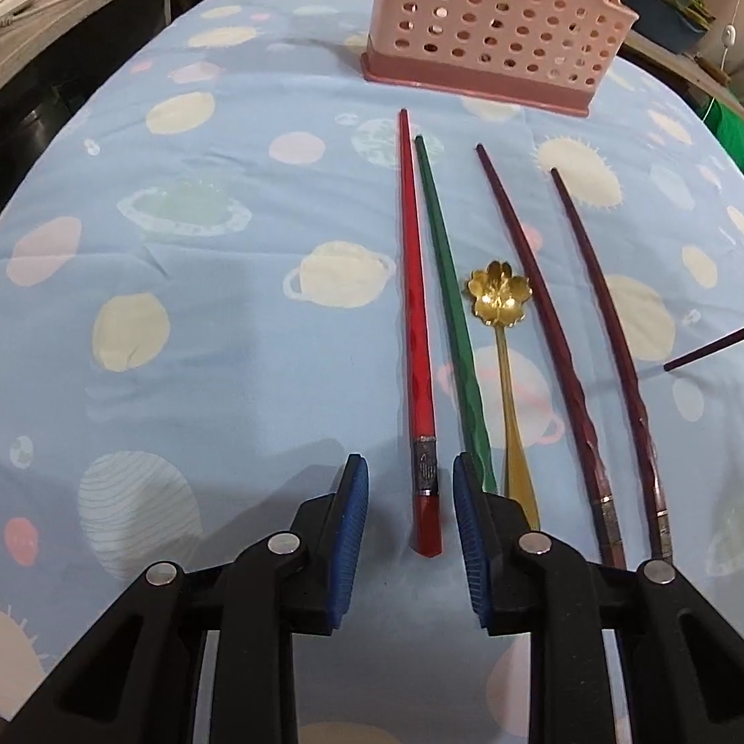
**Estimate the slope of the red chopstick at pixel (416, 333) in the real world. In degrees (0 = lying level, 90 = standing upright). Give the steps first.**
Ends: upper (403, 109); lower (428, 557)
Axis, lower to upper (right, down, forward): (0.00, -0.92, 0.39)
Up: (0.11, -0.39, -0.91)
Result: 0°.

